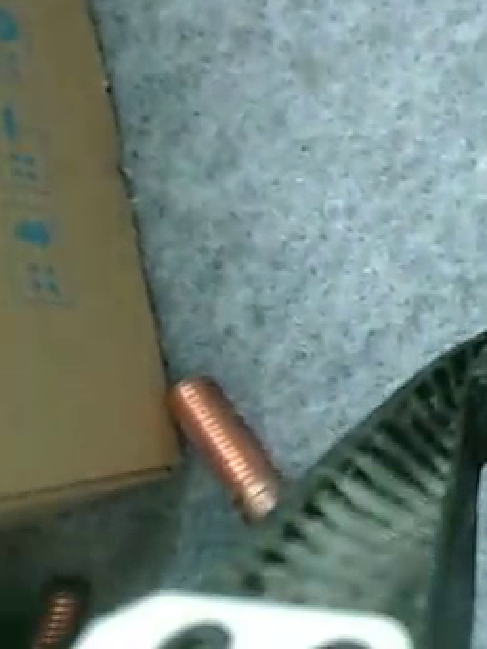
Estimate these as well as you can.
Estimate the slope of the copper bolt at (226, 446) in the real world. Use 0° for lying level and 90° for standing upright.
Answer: 4 deg
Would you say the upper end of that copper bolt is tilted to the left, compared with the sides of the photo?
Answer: Yes
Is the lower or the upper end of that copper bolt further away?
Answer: Upper
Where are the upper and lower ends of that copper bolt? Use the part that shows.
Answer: (181, 380) and (271, 511)
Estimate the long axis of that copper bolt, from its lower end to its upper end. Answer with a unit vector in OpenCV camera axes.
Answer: x=-0.50, y=-0.72, z=0.48
